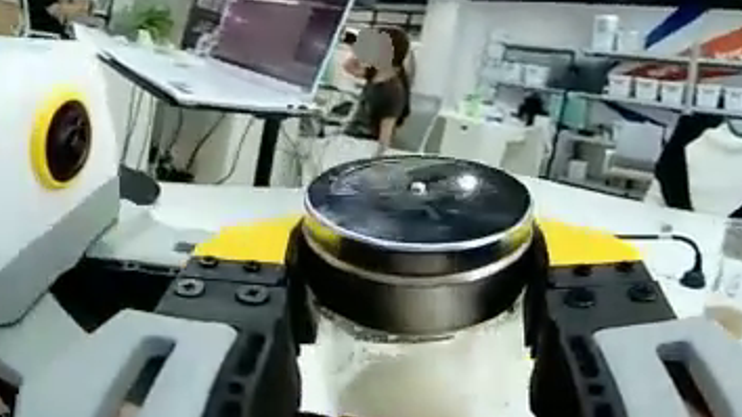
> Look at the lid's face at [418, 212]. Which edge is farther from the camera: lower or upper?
the upper edge
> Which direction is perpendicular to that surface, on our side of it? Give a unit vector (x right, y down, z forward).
x=0.00, y=-0.85, z=-0.53
